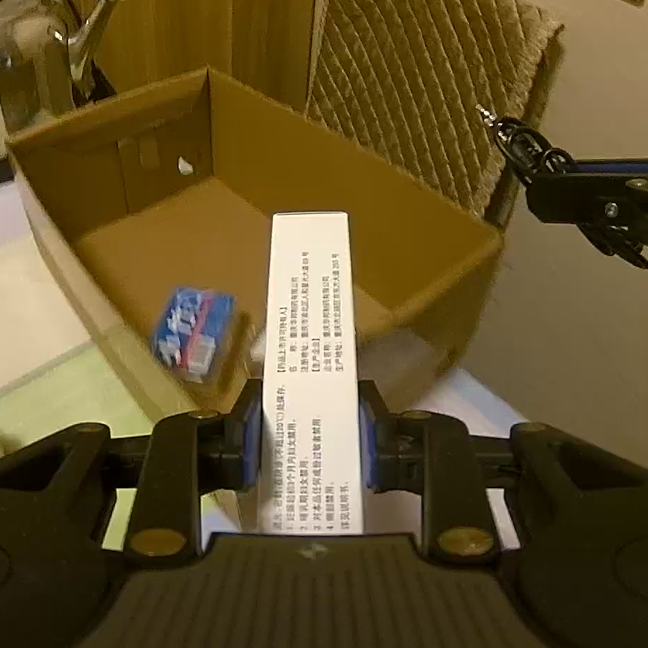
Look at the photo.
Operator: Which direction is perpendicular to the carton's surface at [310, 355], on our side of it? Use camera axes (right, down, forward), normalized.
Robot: x=-0.03, y=-0.51, z=-0.86
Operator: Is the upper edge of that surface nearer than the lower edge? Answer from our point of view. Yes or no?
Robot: no
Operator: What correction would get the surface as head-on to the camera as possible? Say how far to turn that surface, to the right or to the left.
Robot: turn it right by 3°
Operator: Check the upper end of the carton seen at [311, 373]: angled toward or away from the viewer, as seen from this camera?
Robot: away
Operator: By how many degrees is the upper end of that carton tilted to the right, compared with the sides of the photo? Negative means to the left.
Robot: 0
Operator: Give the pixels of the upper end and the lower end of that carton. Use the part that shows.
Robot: [312, 210] and [310, 535]
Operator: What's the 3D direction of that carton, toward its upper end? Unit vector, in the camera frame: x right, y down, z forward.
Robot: x=-0.01, y=-0.86, z=0.50
